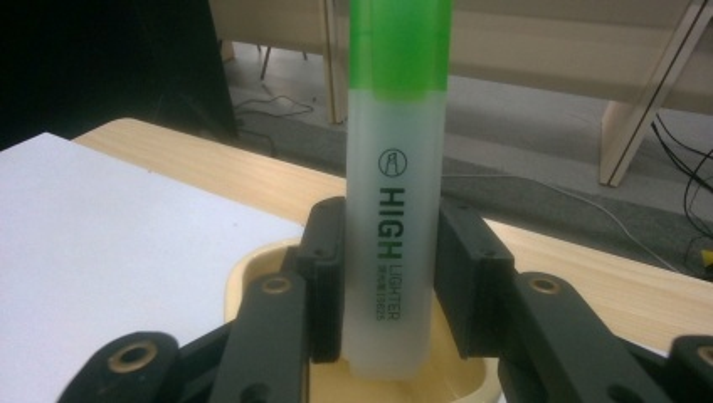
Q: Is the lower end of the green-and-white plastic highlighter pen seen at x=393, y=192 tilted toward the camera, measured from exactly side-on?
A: no
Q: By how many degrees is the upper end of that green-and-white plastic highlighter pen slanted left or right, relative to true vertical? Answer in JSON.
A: {"direction": "left", "degrees": 3}
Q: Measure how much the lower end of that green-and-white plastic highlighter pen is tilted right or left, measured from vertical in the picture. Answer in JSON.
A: {"direction": "left", "degrees": 4}
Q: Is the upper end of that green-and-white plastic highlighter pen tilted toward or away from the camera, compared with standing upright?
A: away
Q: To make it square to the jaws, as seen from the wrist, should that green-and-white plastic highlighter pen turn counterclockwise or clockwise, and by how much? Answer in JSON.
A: {"turn": "counterclockwise", "degrees": 2}
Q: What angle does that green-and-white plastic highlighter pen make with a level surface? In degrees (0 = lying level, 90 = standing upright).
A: 62°
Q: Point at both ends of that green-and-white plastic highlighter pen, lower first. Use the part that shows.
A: x=381, y=378 and x=405, y=0
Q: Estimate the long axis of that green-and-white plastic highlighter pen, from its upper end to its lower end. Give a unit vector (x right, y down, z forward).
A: [-0.04, 0.98, 0.22]
